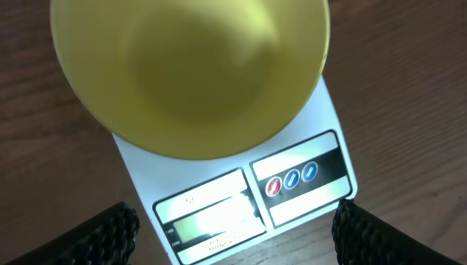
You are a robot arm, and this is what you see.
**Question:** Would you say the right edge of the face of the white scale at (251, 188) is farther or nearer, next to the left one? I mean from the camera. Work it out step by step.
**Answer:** Normal (right, down, forward): x=0.12, y=0.12, z=-0.99
Result: farther

